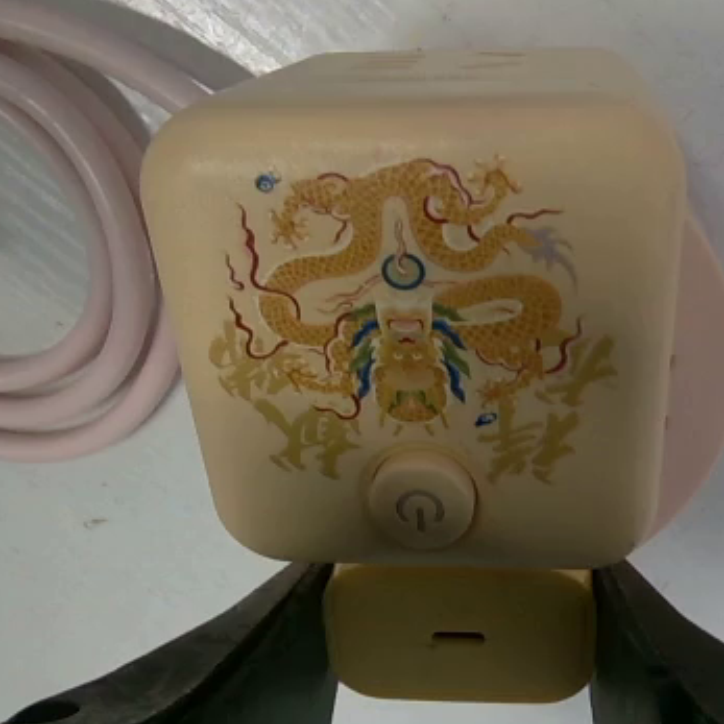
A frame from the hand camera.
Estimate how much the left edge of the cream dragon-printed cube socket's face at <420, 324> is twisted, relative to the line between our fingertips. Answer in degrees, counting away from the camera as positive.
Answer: 4
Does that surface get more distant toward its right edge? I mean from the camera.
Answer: no
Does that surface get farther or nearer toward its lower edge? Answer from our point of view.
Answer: farther
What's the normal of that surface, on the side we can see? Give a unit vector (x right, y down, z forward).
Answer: x=-0.22, y=0.39, z=-0.90
